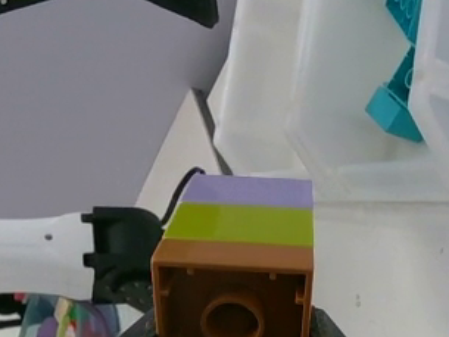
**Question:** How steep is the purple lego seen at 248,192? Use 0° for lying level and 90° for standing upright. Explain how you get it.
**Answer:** Ends: right 313,195; left 183,188
Axis, left to right (right, down, forward): x=1.00, y=0.05, z=-0.08
Up: x=-0.88, y=-0.19, z=-0.43
Result: 58 degrees.

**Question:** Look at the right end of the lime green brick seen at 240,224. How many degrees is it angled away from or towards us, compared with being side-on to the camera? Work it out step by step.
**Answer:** Ends: right 313,227; left 166,220
Axis, left to right (right, down, forward): x=0.99, y=0.04, z=-0.13
Result: 6 degrees towards.

